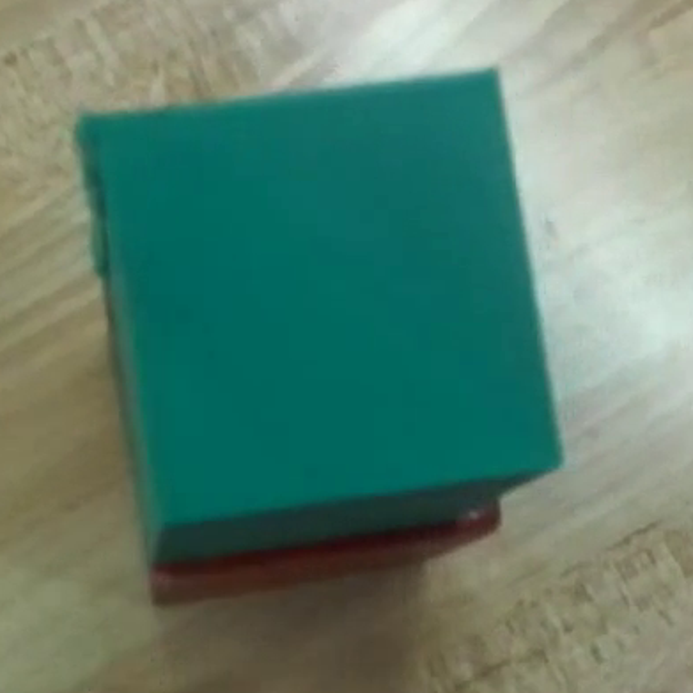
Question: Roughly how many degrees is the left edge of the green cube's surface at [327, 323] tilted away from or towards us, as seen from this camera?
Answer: towards us by 6°

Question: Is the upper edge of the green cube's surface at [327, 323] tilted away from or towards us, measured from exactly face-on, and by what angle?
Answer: away from us by 10°

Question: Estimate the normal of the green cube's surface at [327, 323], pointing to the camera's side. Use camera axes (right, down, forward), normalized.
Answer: x=0.11, y=-0.16, z=-0.98

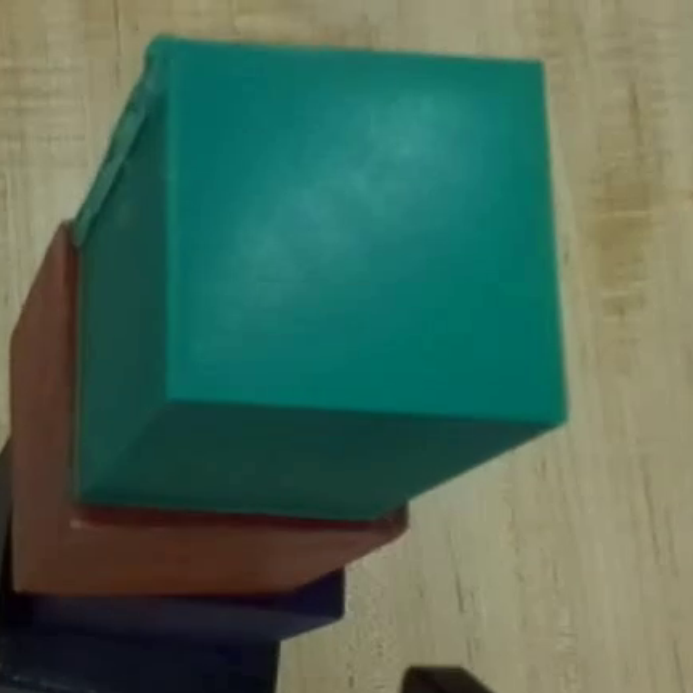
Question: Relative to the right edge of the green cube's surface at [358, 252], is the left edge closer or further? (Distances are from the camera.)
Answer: closer

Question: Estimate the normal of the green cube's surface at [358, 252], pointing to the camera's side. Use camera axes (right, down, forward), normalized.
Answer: x=0.39, y=-0.32, z=-0.86

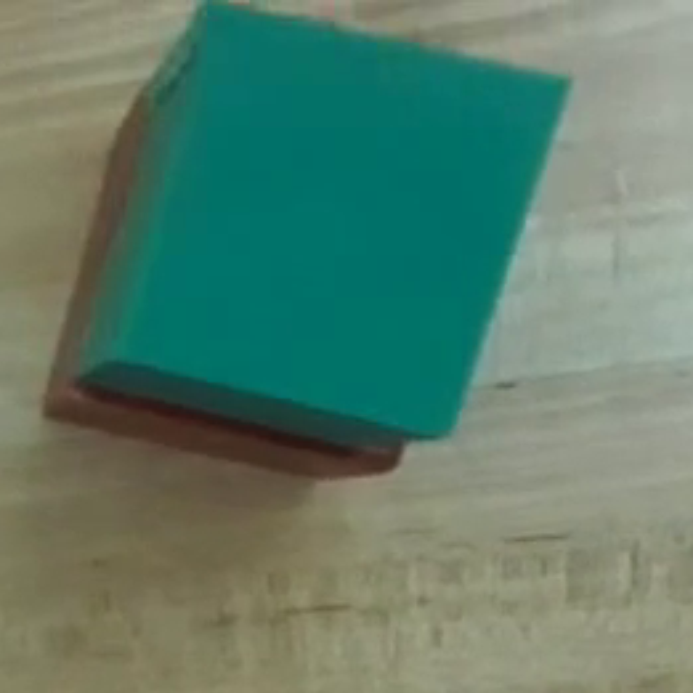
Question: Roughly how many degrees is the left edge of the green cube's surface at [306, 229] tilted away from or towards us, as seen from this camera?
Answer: towards us by 7°

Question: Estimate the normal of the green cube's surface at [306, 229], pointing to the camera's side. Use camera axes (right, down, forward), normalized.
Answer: x=0.14, y=0.02, z=-0.99

